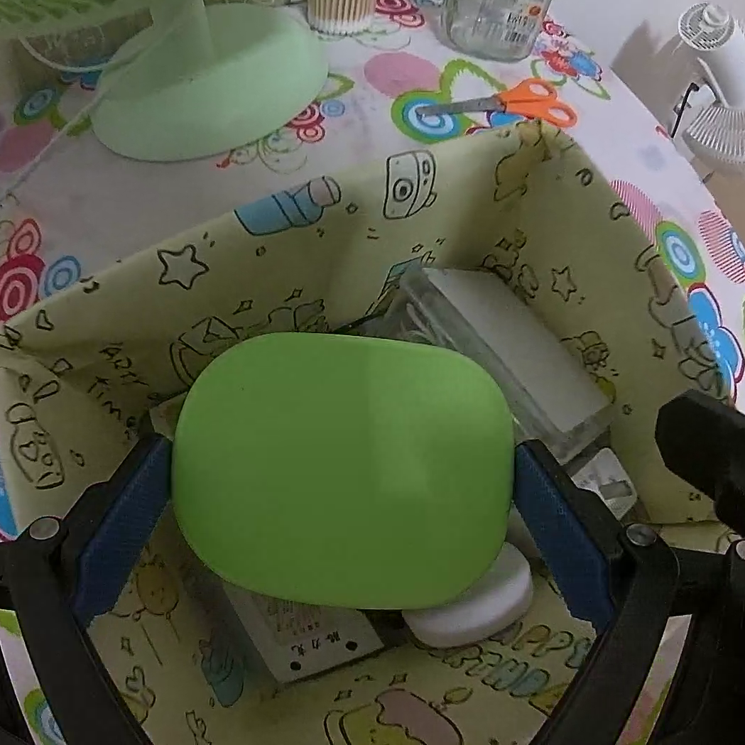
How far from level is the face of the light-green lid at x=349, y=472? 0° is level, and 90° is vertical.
4°
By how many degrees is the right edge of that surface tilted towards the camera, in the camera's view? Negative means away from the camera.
-1
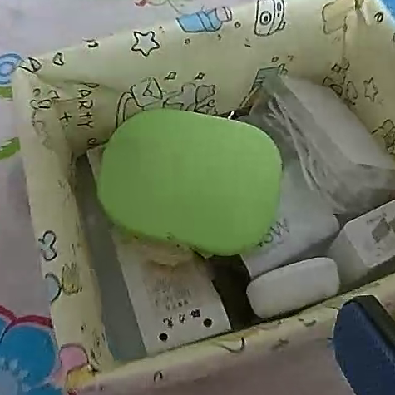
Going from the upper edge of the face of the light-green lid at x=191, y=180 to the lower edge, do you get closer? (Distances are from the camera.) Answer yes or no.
Yes
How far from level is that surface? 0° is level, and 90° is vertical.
2°
